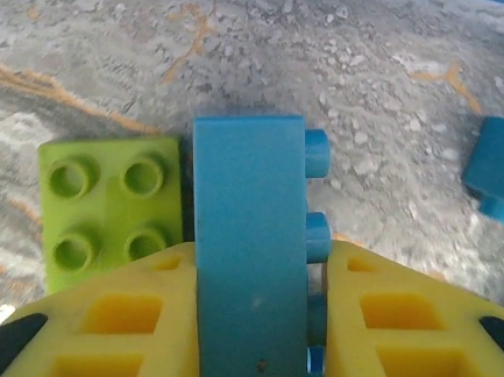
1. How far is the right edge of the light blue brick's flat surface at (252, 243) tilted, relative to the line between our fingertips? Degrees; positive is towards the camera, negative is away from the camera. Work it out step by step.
Normal (right, down, forward): [0.01, 0.19, -0.98]
Line between the fingertips: [1.00, 0.00, -0.02]
Result: -2
